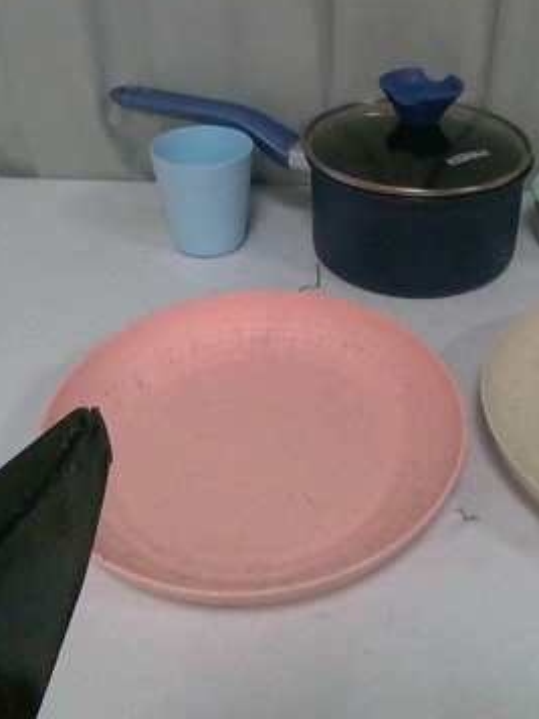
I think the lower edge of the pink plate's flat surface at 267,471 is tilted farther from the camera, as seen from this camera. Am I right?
nope
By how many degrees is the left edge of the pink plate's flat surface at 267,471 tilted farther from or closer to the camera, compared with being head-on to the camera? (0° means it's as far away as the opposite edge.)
4° farther from the camera
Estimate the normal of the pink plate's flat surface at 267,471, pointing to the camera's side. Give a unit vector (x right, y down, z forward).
x=-0.05, y=-0.78, z=-0.63
